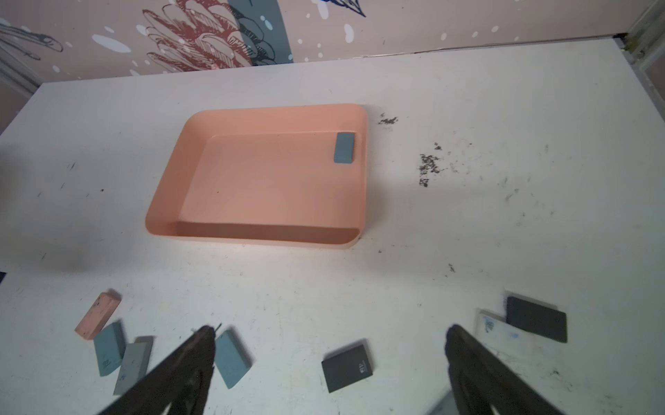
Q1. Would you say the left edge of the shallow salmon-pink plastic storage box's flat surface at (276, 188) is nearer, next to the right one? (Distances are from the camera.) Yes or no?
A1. no

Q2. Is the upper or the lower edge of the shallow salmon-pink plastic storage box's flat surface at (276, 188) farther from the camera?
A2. upper

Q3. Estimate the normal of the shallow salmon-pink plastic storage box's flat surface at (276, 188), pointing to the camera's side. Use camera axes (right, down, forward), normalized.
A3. (-0.13, -0.43, -0.89)

